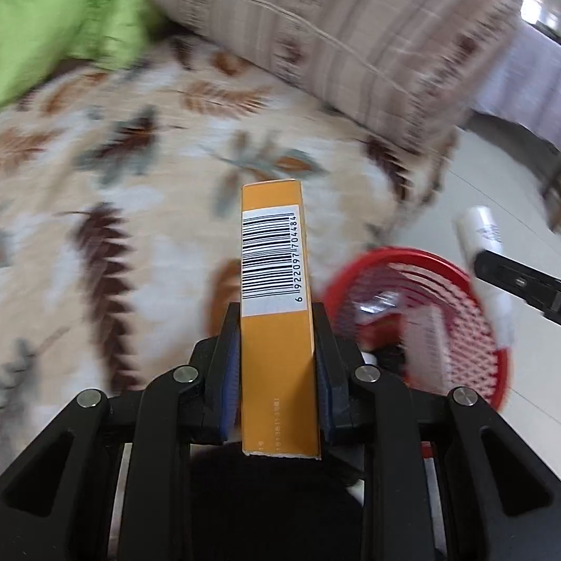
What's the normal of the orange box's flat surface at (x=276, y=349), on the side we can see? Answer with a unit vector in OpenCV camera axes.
[-0.07, -0.27, -0.96]
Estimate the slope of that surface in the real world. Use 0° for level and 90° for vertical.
21 degrees.
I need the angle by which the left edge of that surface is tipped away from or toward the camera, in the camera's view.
5 degrees away.
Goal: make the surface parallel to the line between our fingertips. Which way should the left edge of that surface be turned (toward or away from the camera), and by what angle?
Turn it 6 degrees toward the camera.
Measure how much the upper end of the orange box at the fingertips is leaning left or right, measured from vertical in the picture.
2 degrees left.
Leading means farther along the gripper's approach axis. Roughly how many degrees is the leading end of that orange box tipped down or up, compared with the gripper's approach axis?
49 degrees up.
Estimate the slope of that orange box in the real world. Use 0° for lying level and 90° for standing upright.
15 degrees.
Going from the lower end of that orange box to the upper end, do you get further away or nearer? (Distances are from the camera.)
Further away.
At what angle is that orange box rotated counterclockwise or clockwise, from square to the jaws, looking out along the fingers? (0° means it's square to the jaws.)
3 degrees counterclockwise.
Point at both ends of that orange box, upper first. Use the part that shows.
(x=270, y=180) and (x=281, y=460)
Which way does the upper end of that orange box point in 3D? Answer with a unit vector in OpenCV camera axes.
[-0.05, -0.96, 0.29]
